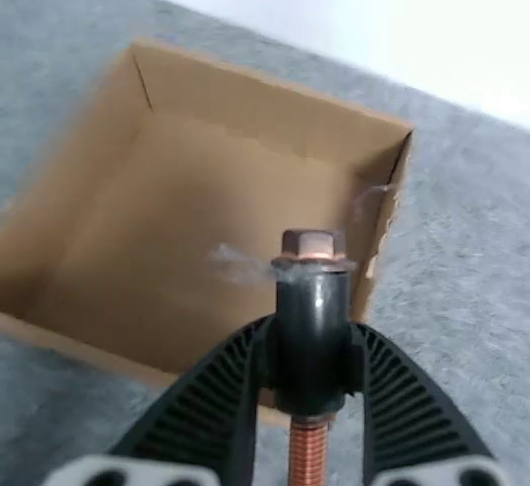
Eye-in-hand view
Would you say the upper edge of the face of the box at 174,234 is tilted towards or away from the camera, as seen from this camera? Away.
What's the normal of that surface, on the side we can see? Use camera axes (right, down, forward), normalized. (0.00, -0.44, -0.90)
